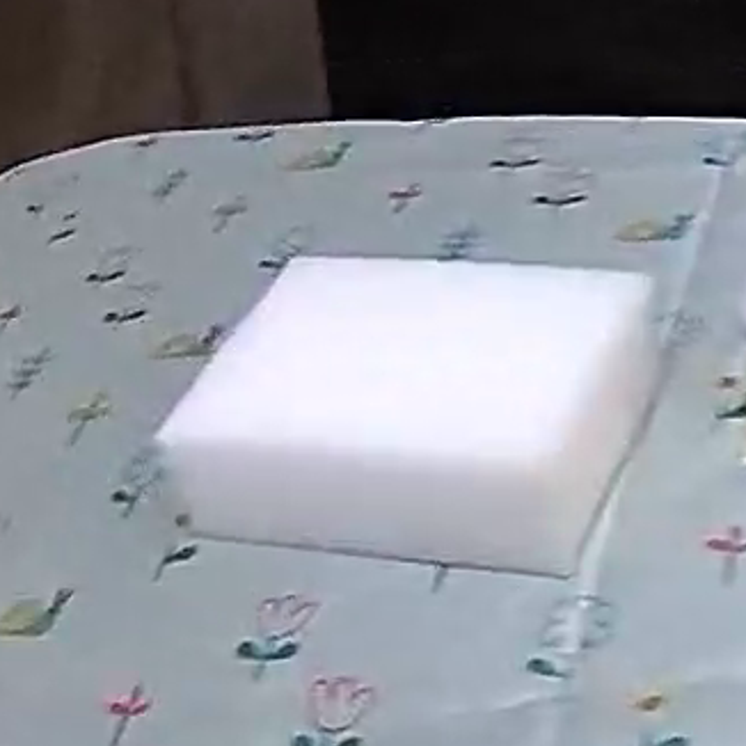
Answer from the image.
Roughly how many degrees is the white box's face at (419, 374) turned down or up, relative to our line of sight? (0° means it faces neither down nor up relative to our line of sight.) 53° up
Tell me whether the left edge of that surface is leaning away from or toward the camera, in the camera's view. away
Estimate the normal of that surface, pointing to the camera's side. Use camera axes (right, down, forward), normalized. [-0.24, -0.78, -0.57]
